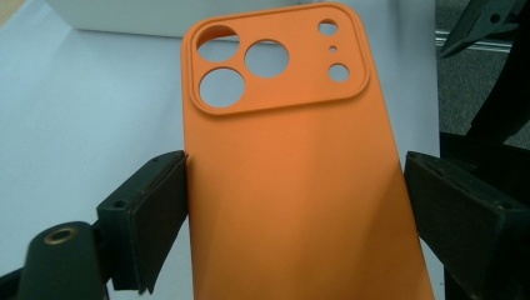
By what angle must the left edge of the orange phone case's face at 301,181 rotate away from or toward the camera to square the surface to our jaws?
turn it toward the camera by 2 degrees
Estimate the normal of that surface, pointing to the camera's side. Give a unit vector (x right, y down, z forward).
x=-0.03, y=-0.25, z=-0.97
